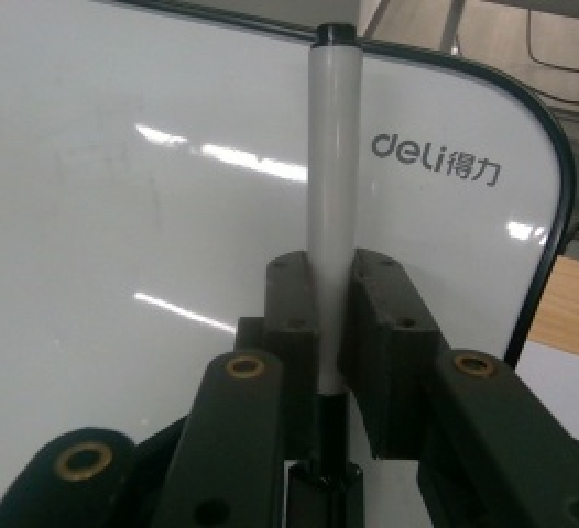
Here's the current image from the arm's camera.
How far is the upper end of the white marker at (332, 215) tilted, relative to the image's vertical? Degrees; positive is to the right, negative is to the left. 1
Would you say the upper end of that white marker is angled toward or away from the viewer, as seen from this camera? toward the viewer
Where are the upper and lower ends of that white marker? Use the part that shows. (335, 25) and (329, 393)
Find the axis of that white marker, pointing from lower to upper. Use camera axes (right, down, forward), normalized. [-0.01, -0.96, -0.28]
